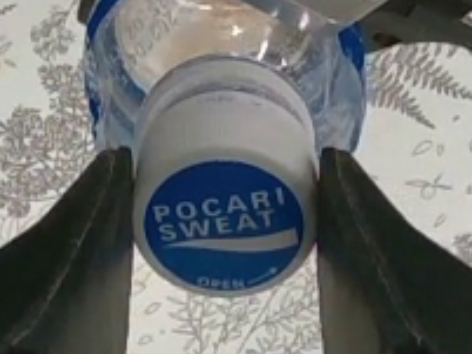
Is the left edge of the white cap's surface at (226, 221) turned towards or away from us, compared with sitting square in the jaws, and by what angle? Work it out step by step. Normal (right, down, forward): x=-0.01, y=0.52, z=-0.86
Line between the fingertips: x=1.00, y=0.00, z=-0.01
Result: 0°
